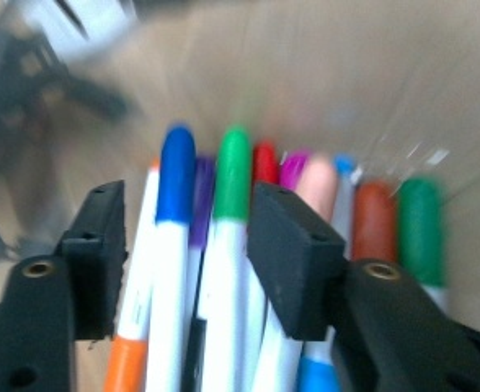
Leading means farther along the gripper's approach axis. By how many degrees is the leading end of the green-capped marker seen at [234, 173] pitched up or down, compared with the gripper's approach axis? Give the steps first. Ends: upper [238, 126]; lower [230, 219]
Axis, lower to upper (right, down, forward): [0.08, -0.96, 0.27]
Fingers: [-0.23, -0.31, 0.92]
Result: Up by 58°
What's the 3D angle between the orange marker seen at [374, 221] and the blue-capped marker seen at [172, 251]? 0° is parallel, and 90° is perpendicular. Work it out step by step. Ends: lower [374, 260]; upper [374, 182]
Axis, upper to lower (right, down, forward): [-0.09, 0.95, -0.29]
Other ends: upper [181, 125]; lower [162, 391]
Other axis, lower to upper: [0.03, -0.97, 0.23]
Result: 5°
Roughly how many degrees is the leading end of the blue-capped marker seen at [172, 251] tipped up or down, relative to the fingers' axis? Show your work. Ends: upper [181, 125]; lower [162, 391]
Axis, lower to upper (right, down, forward): [0.03, -0.97, 0.23]
Fingers: [-0.23, -0.31, 0.92]
Result: Up by 59°
